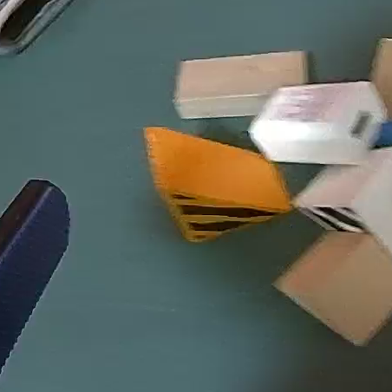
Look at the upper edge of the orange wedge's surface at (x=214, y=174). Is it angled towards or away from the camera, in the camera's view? away from the camera
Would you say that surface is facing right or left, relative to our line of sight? right
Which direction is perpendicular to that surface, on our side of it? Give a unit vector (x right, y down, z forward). [0.51, -0.52, -0.69]
